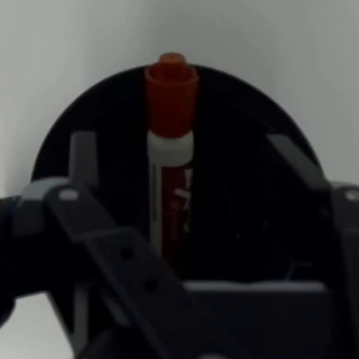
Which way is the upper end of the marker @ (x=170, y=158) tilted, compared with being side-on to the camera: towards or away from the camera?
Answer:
Towards
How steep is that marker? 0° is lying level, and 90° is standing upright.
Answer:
44 degrees
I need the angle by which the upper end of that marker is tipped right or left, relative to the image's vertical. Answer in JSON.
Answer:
{"direction": "none", "degrees": 0}
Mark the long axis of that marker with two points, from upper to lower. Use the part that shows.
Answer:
(x=170, y=53) and (x=170, y=268)
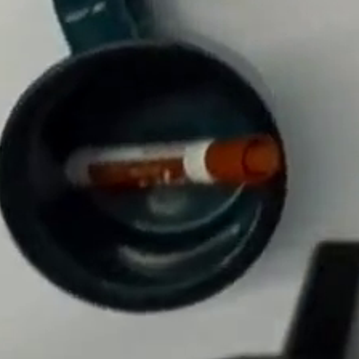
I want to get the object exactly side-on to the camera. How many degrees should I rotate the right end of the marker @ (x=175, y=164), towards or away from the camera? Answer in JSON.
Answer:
{"turn": "away", "degrees": 54}
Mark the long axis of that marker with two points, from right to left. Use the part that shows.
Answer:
(x=281, y=158) and (x=65, y=171)
